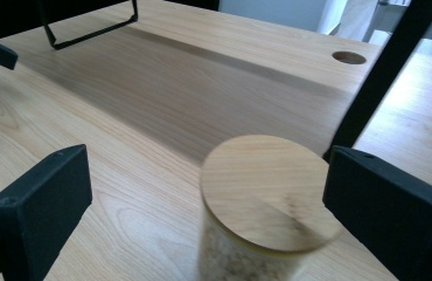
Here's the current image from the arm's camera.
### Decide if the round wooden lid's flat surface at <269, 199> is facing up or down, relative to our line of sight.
Up.

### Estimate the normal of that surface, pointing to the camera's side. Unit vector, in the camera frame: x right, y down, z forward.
(0.06, -0.73, -0.68)

